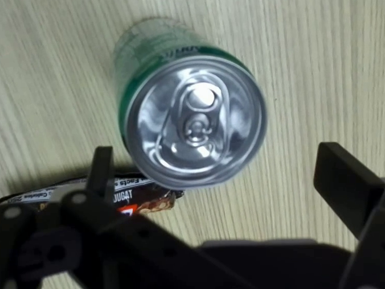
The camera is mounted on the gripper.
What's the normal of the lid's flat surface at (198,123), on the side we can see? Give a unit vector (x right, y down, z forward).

x=0.18, y=0.35, z=-0.92

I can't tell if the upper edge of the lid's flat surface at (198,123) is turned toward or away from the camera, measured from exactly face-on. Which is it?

toward

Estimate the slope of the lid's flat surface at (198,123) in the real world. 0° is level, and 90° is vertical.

7 degrees

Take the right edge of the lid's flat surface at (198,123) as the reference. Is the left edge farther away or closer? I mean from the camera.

closer

